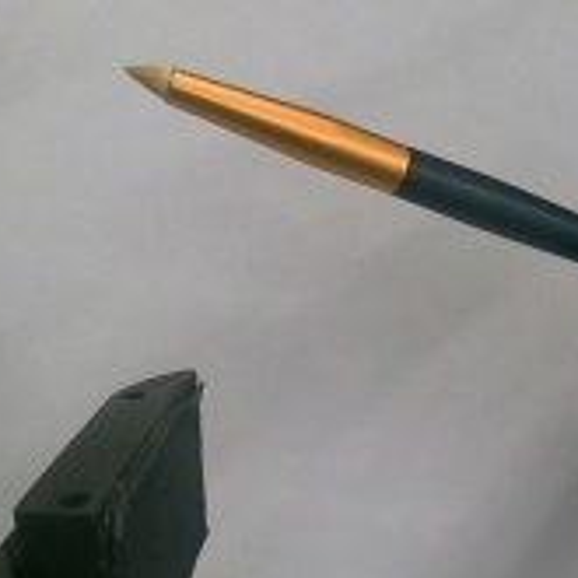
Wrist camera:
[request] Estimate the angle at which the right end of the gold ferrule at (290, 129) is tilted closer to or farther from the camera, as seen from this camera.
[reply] 14 degrees farther.
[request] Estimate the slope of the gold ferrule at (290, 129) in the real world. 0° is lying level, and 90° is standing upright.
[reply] 2 degrees.
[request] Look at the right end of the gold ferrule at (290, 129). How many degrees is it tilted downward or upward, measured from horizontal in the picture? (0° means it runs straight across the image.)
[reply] 21 degrees down.
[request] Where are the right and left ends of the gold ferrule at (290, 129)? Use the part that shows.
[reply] (405, 173) and (168, 84)
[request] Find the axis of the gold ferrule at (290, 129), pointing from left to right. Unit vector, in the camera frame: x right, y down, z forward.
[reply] [0.92, 0.26, 0.29]
